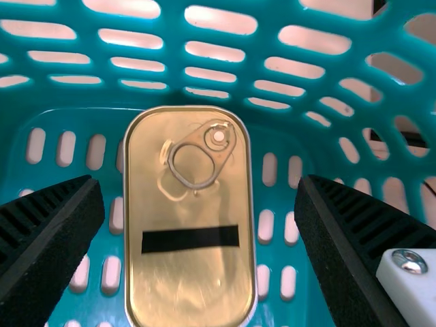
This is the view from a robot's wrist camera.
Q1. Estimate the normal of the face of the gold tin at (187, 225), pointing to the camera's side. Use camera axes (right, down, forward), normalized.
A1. x=0.13, y=-0.08, z=-0.99

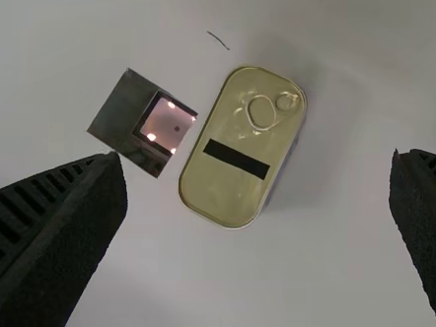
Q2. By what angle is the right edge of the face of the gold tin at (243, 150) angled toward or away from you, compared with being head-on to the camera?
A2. 11 degrees toward me

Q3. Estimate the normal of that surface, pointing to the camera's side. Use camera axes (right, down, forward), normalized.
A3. x=-0.26, y=-0.04, z=-0.97

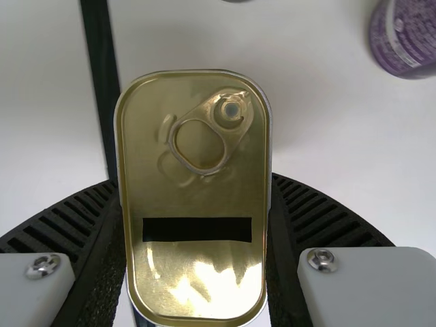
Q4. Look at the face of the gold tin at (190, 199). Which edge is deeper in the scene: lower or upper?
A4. The lower edge

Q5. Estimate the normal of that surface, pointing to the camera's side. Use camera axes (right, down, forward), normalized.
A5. x=-0.04, y=0.11, z=-0.99

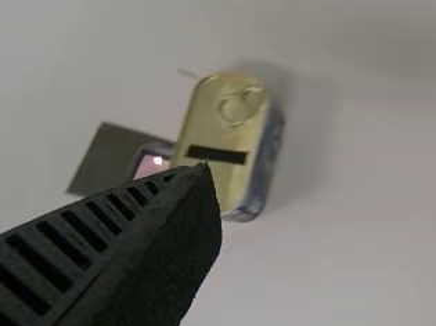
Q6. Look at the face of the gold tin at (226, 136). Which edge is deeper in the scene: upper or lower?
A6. The upper edge

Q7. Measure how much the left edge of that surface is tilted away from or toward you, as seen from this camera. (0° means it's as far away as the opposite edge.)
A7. 22 degrees away from me

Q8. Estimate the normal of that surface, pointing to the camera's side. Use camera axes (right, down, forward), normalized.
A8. x=-0.38, y=-0.28, z=-0.88

